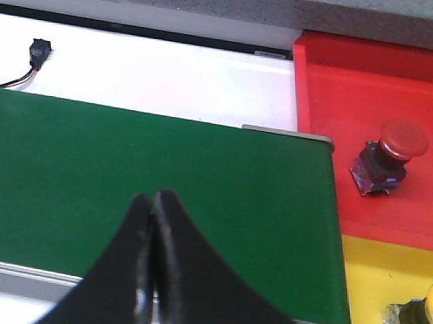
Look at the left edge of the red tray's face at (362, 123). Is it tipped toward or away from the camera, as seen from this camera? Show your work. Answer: Normal (right, down, forward): [0.18, -0.54, -0.82]
Result: toward
